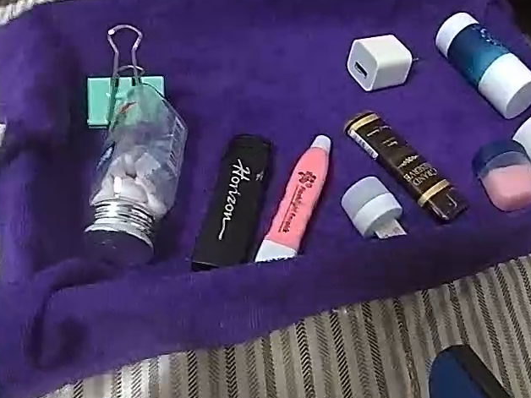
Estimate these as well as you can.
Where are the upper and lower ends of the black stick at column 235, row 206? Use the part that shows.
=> column 254, row 135 and column 216, row 276
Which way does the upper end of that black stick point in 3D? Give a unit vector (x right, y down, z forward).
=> x=0.17, y=-0.78, z=0.60
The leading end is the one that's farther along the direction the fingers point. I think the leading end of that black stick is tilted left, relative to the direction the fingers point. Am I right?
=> no
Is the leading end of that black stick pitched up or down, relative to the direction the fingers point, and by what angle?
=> up by 38 degrees
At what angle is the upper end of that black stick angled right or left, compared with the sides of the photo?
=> right by 15 degrees
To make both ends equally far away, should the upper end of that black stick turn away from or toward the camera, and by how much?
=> turn it toward the camera by 36 degrees
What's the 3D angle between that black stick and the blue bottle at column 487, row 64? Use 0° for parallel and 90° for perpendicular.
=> 37 degrees
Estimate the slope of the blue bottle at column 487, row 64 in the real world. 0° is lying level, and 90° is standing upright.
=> 1 degree
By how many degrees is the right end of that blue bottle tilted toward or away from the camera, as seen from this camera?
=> toward the camera by 25 degrees
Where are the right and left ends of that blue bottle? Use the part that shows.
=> column 528, row 108 and column 443, row 22
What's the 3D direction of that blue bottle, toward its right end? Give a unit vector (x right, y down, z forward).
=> x=0.45, y=0.75, z=-0.48
